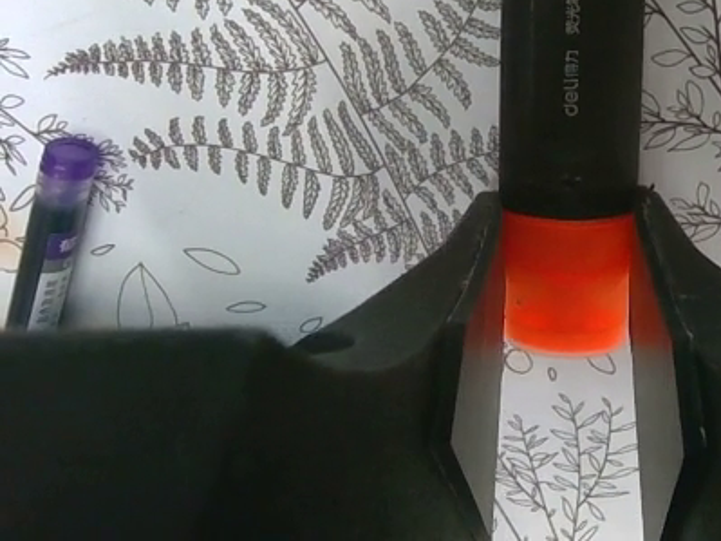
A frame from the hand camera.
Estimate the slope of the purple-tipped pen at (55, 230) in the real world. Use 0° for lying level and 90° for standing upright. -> 2 deg
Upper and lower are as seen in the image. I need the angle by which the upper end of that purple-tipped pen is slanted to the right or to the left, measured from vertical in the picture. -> 14 deg right
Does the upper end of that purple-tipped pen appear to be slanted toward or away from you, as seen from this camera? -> toward
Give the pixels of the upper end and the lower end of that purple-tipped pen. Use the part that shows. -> (78, 136) and (30, 329)
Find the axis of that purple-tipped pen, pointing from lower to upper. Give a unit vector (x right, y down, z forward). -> (0.29, -0.78, -0.56)
